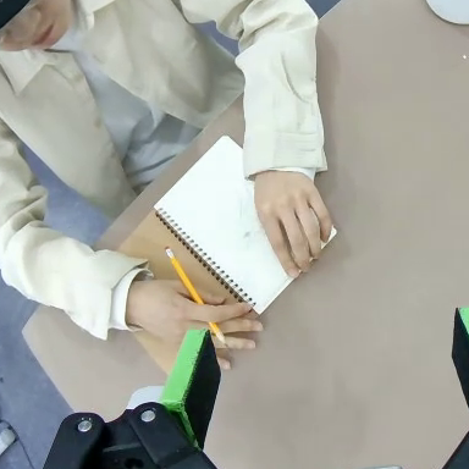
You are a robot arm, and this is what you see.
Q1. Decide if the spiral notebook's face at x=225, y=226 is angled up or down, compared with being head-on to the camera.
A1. Up

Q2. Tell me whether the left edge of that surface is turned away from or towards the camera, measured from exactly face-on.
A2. Away

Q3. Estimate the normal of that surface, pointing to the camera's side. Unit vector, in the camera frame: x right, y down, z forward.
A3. (-0.24, -0.23, -0.94)

